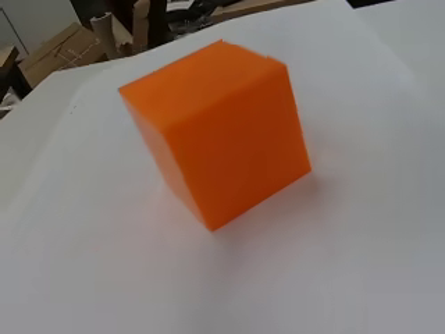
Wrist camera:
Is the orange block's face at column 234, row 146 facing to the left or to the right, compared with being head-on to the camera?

To the right.

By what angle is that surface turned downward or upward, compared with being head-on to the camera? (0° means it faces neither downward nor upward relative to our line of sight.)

Downward by 29 degrees.

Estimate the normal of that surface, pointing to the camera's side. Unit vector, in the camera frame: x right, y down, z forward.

[0.44, 0.46, -0.77]

